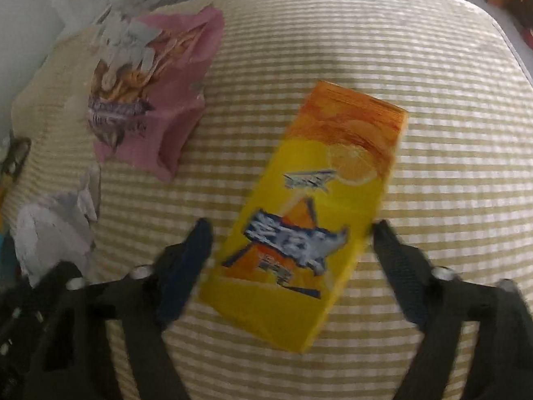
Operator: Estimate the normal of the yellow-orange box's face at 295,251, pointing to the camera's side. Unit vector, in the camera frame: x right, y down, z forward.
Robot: (-0.26, -0.30, -0.92)
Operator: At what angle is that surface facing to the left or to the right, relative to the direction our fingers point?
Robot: Left by 13 degrees
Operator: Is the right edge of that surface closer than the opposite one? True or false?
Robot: True
